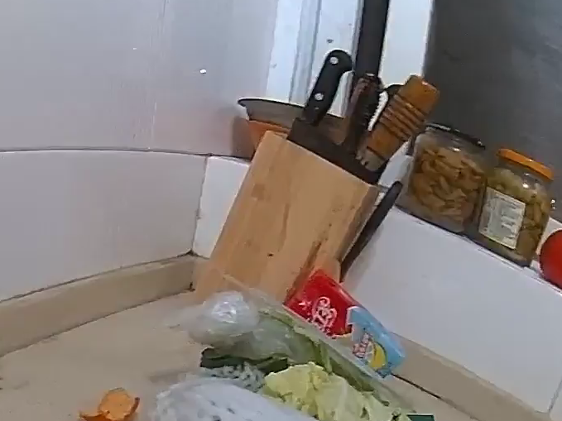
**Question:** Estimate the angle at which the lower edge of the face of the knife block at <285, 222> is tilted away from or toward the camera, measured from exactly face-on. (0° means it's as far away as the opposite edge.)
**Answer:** Away by 3°

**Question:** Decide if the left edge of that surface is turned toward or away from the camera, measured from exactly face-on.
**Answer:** Away

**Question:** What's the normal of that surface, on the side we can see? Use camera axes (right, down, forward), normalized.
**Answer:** x=-0.31, y=0.03, z=-0.95

